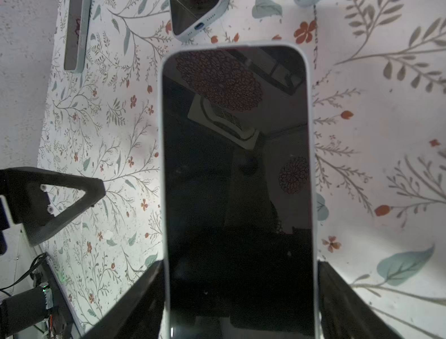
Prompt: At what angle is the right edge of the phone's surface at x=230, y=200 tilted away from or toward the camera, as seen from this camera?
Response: 8 deg toward

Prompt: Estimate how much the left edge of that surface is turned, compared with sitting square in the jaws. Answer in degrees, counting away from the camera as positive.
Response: 5

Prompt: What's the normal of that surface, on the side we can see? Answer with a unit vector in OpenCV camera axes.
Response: x=-0.17, y=0.01, z=-0.98

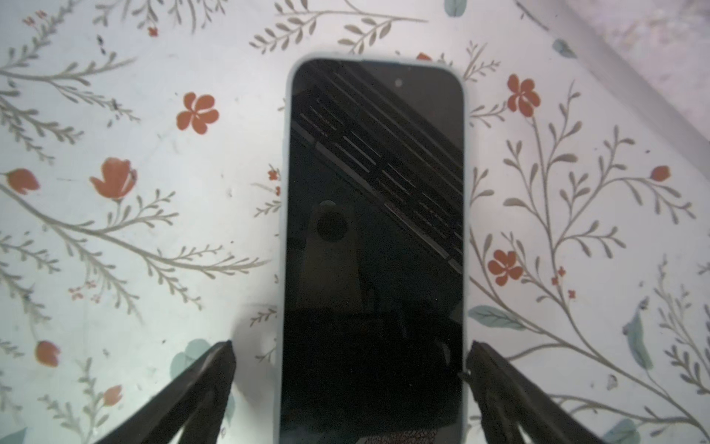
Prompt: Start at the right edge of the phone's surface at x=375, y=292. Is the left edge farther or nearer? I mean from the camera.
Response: nearer

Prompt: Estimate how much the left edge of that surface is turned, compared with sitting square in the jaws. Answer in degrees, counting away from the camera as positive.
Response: -5

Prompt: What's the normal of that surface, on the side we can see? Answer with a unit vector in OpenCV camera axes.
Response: x=0.11, y=-0.01, z=-0.99

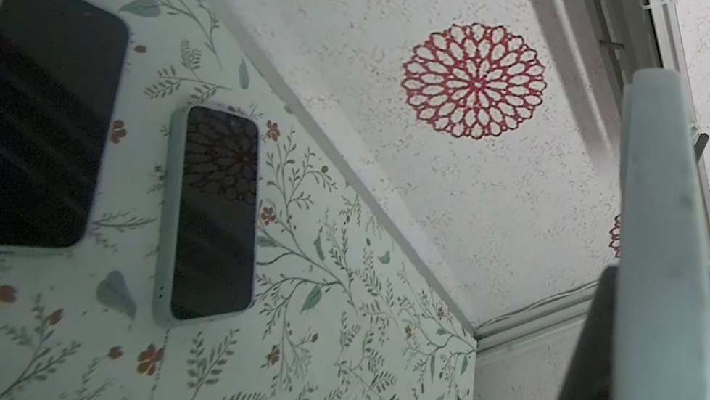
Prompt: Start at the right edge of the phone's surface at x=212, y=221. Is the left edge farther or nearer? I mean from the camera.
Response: nearer

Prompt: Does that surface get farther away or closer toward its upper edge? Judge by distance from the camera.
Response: farther away

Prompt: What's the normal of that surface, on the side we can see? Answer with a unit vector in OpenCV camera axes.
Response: x=0.83, y=-0.21, z=-0.51

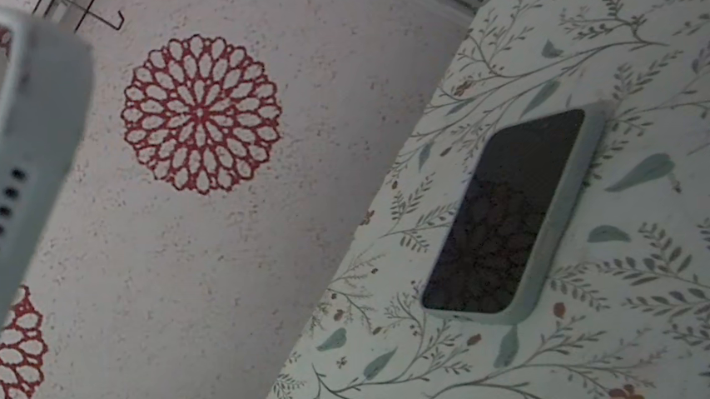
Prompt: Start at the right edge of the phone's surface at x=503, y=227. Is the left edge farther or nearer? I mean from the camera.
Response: farther

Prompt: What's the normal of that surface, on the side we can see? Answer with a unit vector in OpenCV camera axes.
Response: x=-0.75, y=-0.50, z=-0.43

